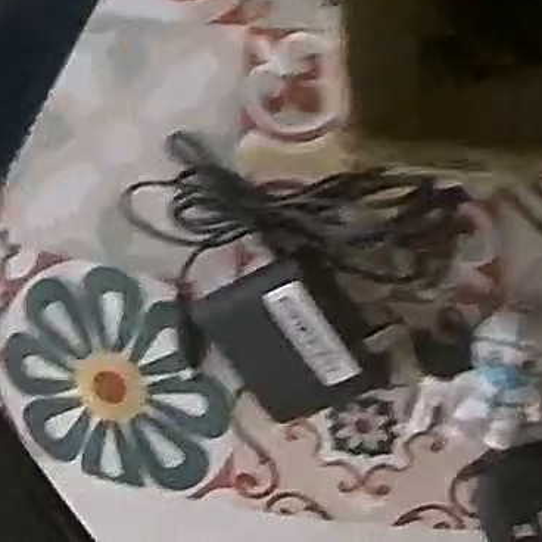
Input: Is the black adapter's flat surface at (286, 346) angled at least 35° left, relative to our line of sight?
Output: No
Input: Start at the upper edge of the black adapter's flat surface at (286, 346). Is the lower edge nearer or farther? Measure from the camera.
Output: Farther
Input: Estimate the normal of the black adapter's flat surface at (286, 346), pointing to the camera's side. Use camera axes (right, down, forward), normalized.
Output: x=-0.27, y=0.26, z=-0.93
